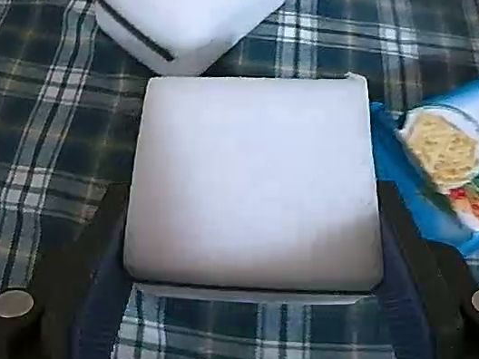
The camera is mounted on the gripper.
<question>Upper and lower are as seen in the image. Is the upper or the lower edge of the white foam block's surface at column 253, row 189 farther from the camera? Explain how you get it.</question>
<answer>Normal (right, down, forward): (0.04, -0.34, -0.94)
Result: upper</answer>
